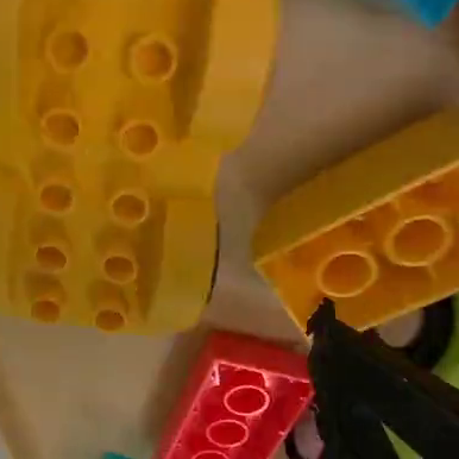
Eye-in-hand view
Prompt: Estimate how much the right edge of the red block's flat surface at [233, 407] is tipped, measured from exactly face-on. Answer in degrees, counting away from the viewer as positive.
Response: 7

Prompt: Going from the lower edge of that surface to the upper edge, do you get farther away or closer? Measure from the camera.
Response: closer

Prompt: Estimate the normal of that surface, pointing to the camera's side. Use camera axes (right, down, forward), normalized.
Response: [0.12, 0.50, -0.86]

